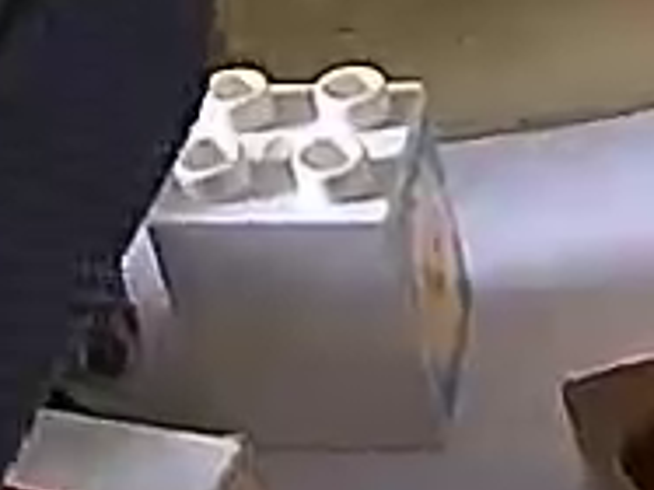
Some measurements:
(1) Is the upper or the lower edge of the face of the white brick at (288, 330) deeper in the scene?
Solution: lower
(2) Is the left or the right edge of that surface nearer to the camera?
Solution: right
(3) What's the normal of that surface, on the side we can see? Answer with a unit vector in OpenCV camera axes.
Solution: x=-0.16, y=0.61, z=-0.78
